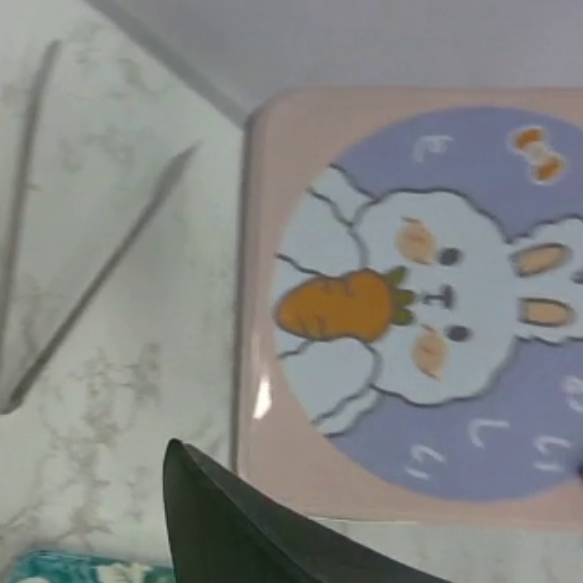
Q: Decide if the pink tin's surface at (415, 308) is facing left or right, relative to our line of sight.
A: right
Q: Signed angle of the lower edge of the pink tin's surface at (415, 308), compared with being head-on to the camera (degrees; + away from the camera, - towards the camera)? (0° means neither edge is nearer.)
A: -6
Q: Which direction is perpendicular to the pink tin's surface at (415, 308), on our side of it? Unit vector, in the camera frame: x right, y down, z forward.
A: x=0.20, y=-0.13, z=-0.97
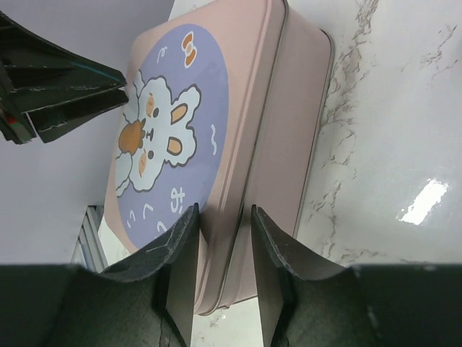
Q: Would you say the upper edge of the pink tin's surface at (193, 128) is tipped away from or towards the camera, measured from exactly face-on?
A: away
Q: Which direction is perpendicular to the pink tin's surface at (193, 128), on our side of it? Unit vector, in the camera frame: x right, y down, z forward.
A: x=-0.74, y=-0.12, z=-0.66
